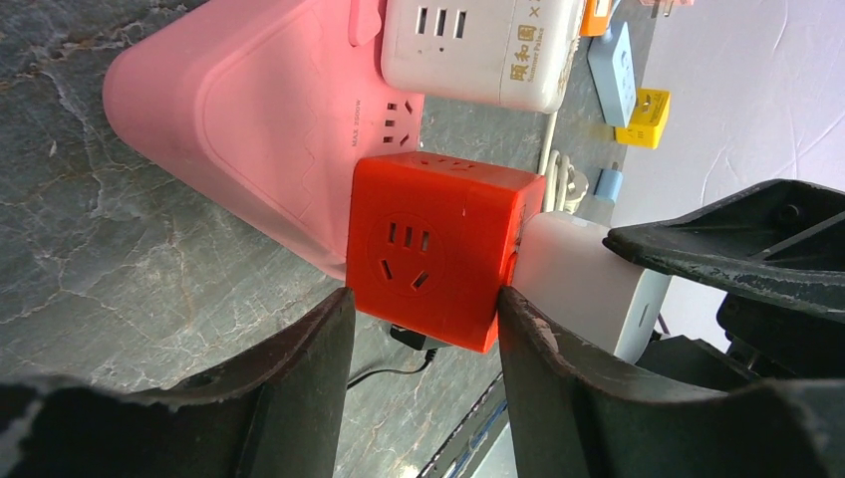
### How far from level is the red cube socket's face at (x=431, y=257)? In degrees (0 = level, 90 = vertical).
77 degrees.

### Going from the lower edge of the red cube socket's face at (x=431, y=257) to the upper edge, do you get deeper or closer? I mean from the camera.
Closer.

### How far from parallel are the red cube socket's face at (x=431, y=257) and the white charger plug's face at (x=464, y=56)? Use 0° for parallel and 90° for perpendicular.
16 degrees.

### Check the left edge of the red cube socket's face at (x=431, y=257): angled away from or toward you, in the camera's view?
Away from me.

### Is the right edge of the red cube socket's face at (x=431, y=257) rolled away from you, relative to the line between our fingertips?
No.

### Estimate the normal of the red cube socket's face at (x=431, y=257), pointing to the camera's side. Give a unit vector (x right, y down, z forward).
[-0.37, 0.19, -0.91]

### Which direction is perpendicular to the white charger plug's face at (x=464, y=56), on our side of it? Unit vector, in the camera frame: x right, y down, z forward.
[-0.40, 0.45, -0.80]

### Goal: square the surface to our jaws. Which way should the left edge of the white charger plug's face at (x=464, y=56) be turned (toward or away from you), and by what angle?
Turn it 23 degrees toward me.

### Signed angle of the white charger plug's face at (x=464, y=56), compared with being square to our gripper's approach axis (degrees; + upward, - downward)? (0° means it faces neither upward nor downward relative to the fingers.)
21

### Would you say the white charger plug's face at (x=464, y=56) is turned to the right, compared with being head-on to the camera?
No.

